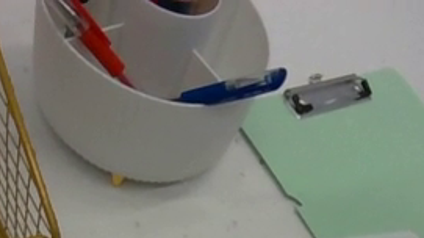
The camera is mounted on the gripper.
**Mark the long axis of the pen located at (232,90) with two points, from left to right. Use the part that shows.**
(177,101) and (288,79)

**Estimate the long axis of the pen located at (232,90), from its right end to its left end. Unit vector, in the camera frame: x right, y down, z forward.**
[-0.90, 0.16, 0.41]

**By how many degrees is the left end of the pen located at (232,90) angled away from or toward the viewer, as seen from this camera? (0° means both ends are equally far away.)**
away from the viewer by 22°

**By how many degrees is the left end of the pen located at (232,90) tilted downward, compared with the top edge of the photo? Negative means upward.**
11

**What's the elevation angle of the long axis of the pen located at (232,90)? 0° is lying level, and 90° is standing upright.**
42°

